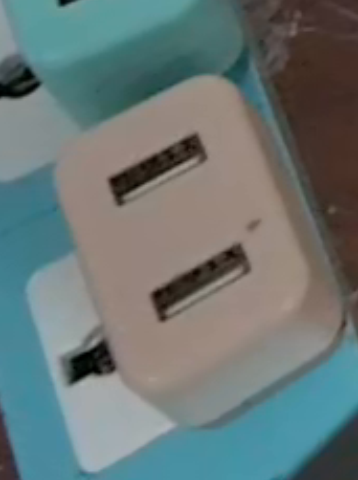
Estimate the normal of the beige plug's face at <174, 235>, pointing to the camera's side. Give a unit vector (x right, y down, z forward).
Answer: [-0.23, -0.18, -0.96]
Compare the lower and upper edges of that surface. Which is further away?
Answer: The upper edge
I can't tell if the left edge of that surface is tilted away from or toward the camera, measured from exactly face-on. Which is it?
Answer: Away from the camera
